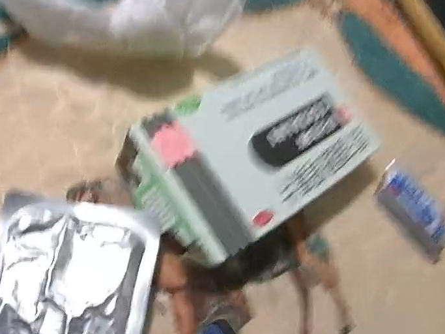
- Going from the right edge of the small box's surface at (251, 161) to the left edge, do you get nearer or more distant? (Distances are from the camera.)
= nearer
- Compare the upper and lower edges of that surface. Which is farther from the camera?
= the upper edge
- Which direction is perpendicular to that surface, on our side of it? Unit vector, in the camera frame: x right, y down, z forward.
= [0.31, -0.43, -0.85]
